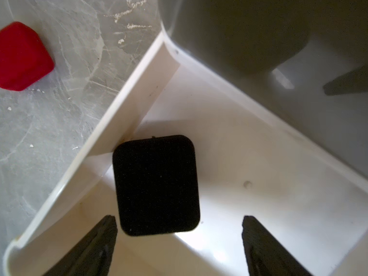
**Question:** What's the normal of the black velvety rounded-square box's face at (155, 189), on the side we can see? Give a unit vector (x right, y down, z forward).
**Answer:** [0.06, 0.10, -0.99]

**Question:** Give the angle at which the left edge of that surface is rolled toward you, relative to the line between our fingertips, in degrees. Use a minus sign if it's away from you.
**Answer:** 1

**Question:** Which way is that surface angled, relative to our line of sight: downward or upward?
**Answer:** Down

